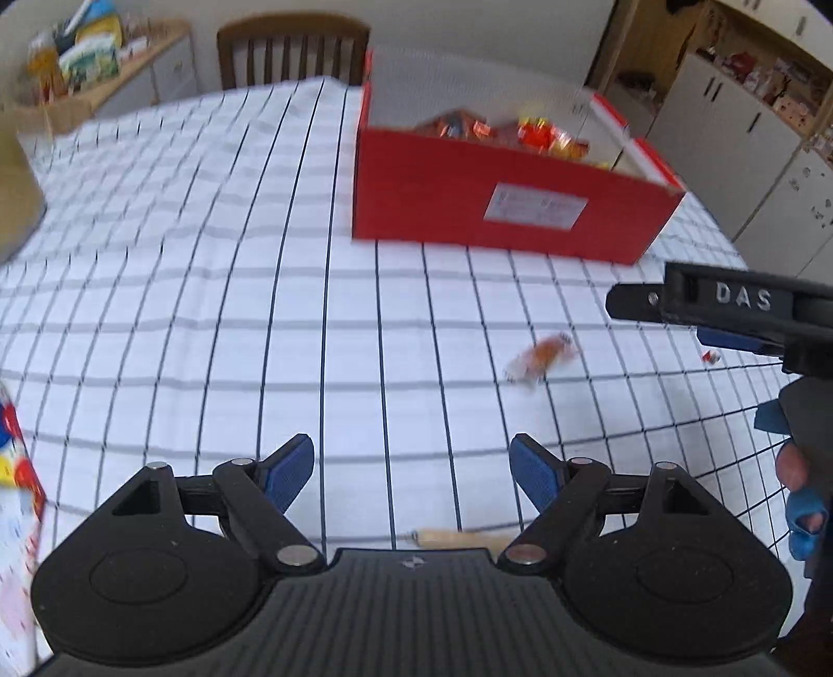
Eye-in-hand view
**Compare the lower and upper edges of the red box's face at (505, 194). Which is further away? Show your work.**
Normal (right, down, forward): [0.05, 0.88, -0.48]
Result: the lower edge

